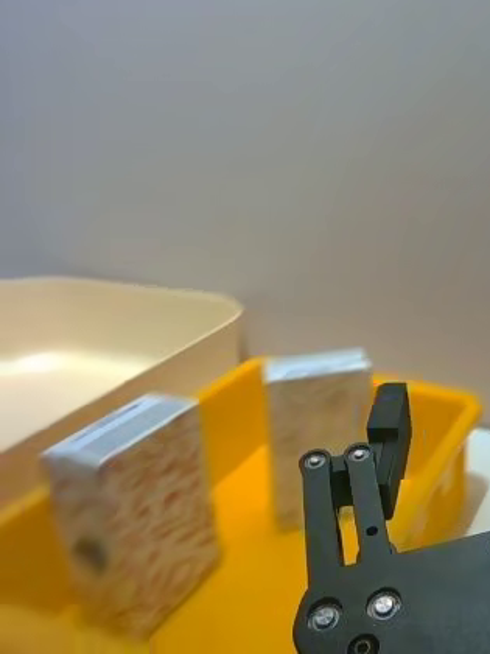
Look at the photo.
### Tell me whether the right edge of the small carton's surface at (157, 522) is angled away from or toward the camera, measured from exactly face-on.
Away

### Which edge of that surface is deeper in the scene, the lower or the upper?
Lower

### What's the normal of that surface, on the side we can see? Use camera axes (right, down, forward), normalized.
[0.79, 0.10, -0.61]

